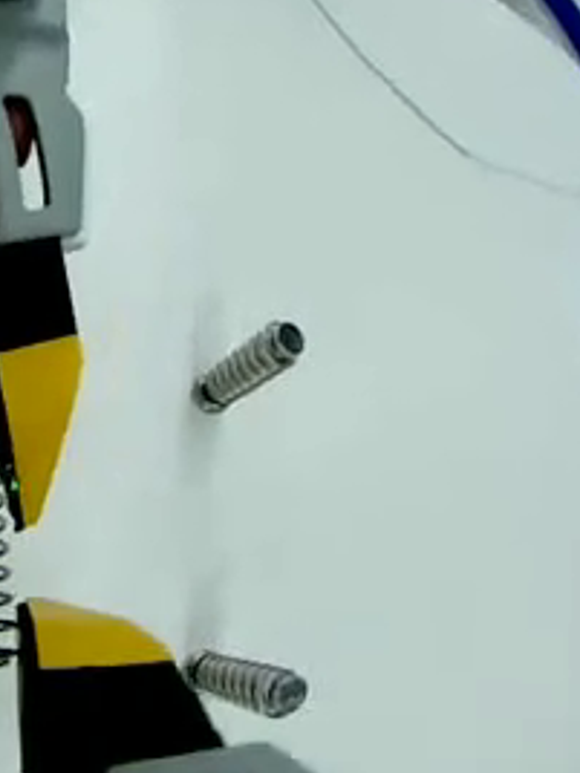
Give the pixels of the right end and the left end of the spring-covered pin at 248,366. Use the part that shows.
299,329 and 196,403

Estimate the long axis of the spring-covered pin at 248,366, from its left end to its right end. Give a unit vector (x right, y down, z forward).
(0.56, -0.32, -0.77)

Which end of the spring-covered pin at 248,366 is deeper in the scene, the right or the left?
left

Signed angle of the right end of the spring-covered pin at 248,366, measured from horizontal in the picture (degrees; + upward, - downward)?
36

